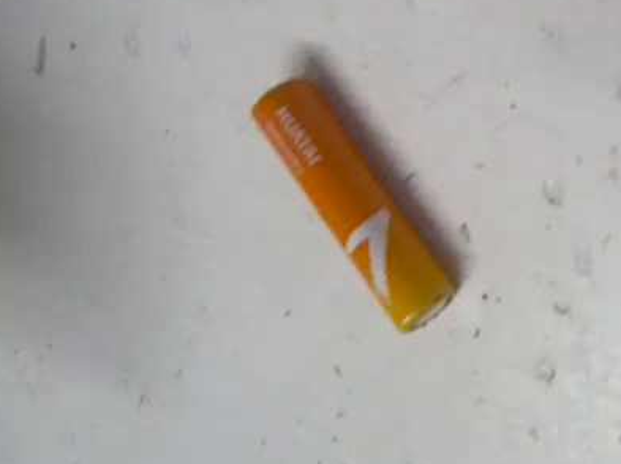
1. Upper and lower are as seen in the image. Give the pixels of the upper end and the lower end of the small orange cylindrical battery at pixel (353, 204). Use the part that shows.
(274, 88) and (431, 316)
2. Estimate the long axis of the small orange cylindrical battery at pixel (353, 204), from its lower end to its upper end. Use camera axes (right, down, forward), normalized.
x=-0.54, y=-0.79, z=0.28
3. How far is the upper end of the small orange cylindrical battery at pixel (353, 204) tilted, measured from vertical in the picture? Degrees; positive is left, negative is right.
35
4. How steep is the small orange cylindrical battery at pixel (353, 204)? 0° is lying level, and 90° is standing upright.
0°
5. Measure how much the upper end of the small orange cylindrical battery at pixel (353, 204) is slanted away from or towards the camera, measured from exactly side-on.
Away by 16°
